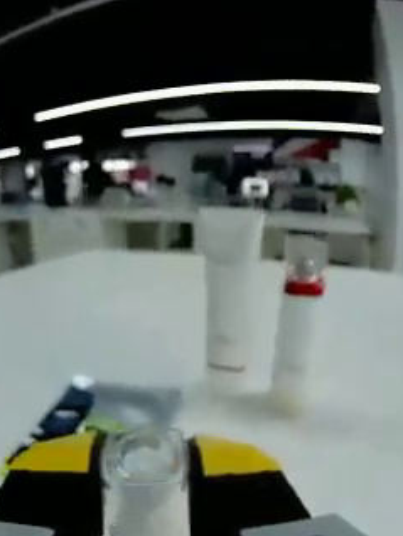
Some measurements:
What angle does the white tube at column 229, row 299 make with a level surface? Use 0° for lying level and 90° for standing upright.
87 deg.

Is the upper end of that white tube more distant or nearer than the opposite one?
Nearer.

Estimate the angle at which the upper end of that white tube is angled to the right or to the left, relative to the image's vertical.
To the right by 2 deg.

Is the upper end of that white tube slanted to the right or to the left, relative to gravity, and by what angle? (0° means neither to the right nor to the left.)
To the left by 2 deg.

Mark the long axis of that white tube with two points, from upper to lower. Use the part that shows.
column 231, row 208 and column 224, row 391

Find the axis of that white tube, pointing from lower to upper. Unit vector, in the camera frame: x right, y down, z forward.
(0.01, -0.99, -0.17)

